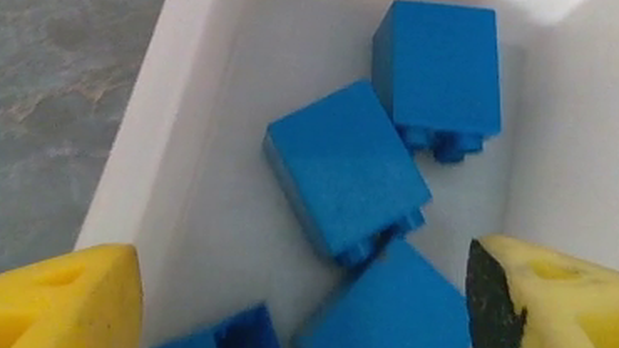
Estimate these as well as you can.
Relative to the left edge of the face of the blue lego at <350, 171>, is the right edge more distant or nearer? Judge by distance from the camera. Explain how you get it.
Normal (right, down, forward): (0.11, -0.15, -0.98)
Result: more distant
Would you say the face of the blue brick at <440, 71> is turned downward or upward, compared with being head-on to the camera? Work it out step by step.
Normal (right, down, forward): (0.12, -0.16, -0.98)
Result: up
